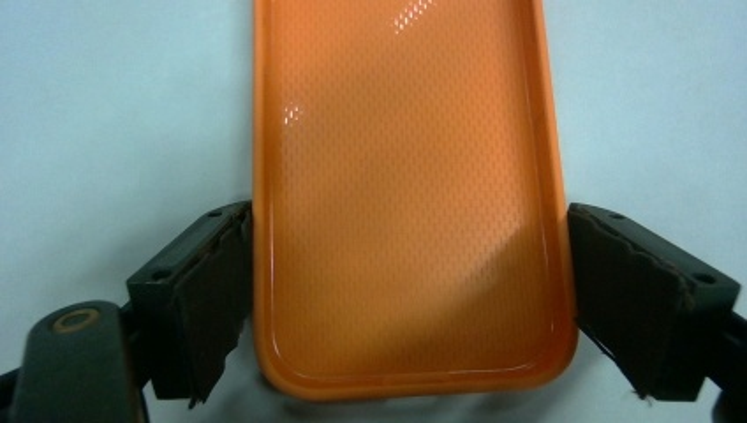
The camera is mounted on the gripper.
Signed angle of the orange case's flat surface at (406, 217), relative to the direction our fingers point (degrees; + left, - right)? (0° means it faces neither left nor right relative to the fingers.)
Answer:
1
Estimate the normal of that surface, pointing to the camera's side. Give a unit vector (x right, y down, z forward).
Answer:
[-0.02, -0.15, -0.99]
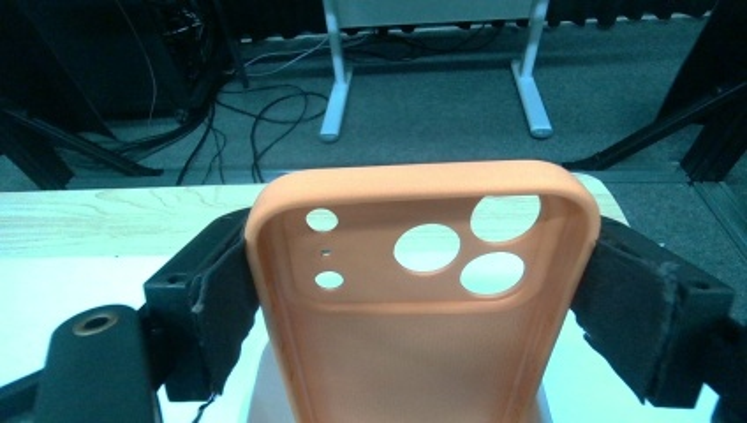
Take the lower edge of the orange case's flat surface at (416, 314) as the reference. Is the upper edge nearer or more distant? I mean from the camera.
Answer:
Nearer
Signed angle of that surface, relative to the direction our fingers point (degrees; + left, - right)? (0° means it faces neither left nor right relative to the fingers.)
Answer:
1
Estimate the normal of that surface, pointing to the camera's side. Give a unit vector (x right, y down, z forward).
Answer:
[-0.02, 0.48, -0.88]
